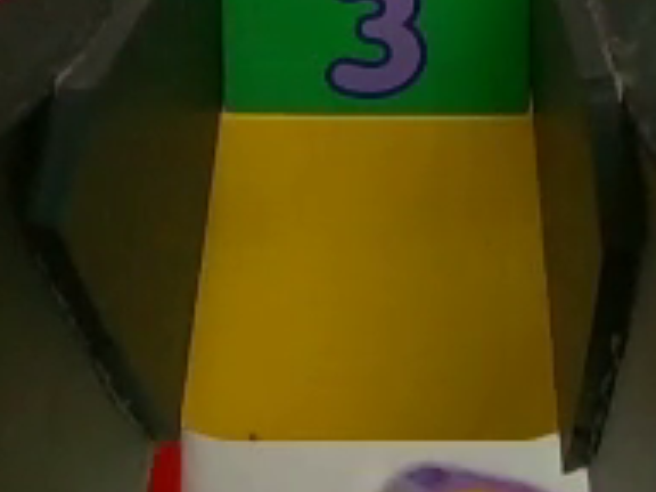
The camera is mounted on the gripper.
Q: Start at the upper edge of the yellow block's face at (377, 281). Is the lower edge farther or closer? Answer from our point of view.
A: farther
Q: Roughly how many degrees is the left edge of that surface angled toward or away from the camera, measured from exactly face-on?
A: away by 2°
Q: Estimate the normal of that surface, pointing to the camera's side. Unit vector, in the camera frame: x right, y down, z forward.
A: [-0.06, 0.32, -0.95]
